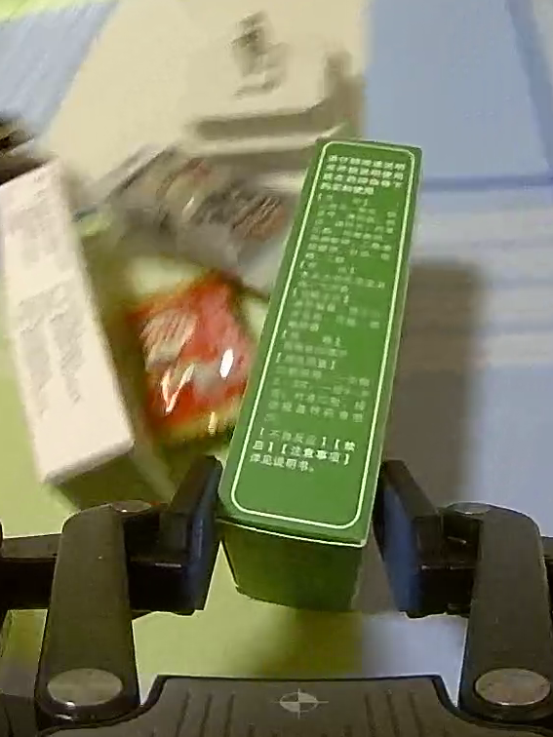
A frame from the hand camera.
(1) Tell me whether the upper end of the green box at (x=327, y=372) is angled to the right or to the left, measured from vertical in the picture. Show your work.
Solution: Ends: upper (x=369, y=140); lower (x=281, y=603)
Result: right
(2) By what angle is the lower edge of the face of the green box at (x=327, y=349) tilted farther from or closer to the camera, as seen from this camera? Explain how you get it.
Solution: Normal (right, down, forward): [-0.04, -0.52, -0.85]
Result: closer by 33 deg
